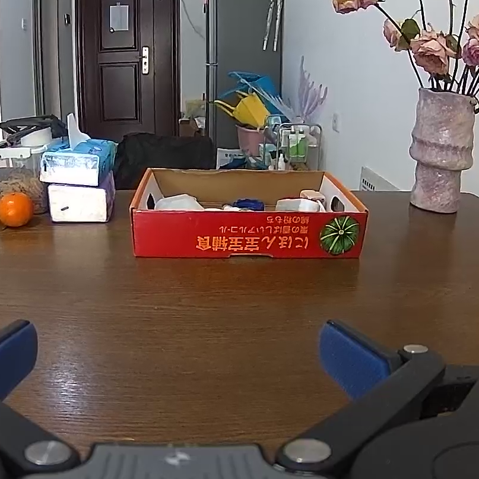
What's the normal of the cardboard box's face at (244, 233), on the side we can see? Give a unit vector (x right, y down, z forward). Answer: x=0.08, y=0.45, z=-0.89
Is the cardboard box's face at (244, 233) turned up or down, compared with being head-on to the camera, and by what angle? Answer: Down by 26 degrees
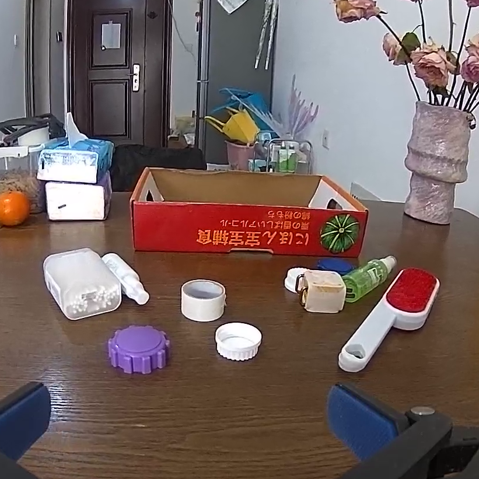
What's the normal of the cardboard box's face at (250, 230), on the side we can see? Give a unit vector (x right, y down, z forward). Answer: x=0.11, y=0.41, z=-0.91
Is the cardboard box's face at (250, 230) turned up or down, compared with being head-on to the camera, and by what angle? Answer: Down by 23 degrees
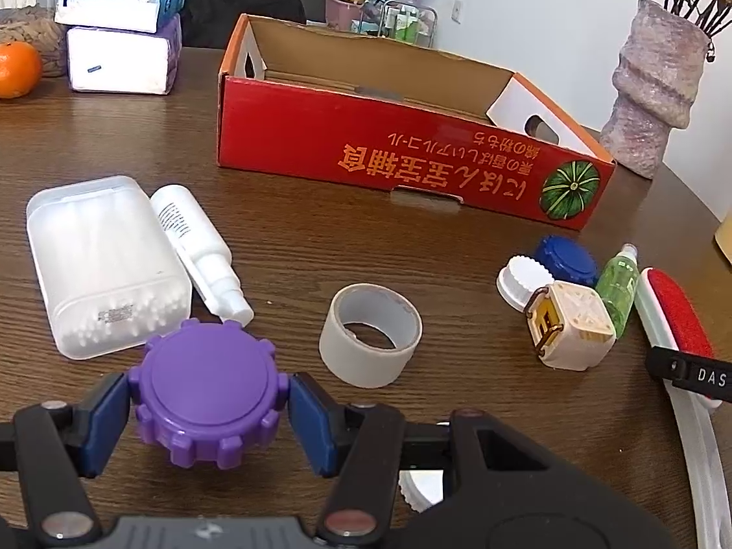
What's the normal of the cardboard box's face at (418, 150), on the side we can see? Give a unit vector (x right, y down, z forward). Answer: x=0.11, y=0.70, z=-0.70
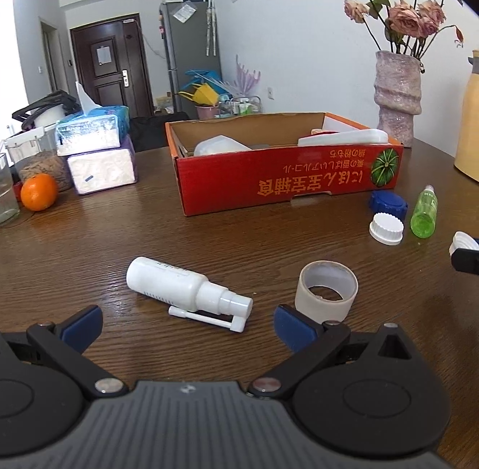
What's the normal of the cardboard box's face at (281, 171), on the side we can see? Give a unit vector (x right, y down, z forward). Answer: x=0.27, y=0.60, z=-0.75
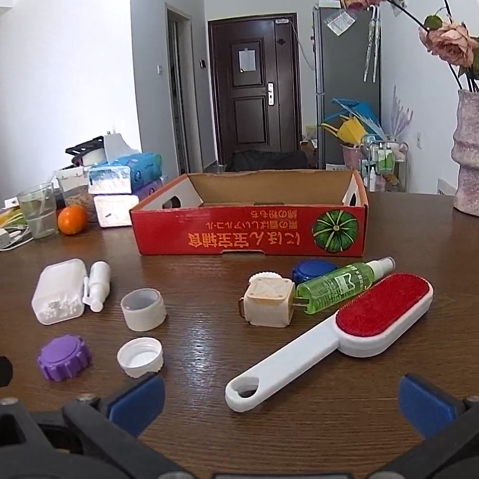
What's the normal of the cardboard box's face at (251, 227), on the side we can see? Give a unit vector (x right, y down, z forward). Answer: x=-0.22, y=0.44, z=-0.87
